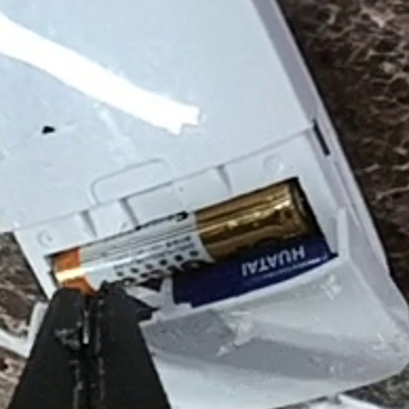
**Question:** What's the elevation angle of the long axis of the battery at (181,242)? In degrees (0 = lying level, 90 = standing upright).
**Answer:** 1 deg

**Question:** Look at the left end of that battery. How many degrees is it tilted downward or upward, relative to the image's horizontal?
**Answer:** downward by 17 deg

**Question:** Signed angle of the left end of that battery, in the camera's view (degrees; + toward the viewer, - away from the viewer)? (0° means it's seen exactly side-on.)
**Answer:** -24

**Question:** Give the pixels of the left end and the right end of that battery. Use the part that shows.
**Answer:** (54,276) and (307,200)

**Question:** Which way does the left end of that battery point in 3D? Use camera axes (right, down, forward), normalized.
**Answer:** x=-0.89, y=0.29, z=0.36

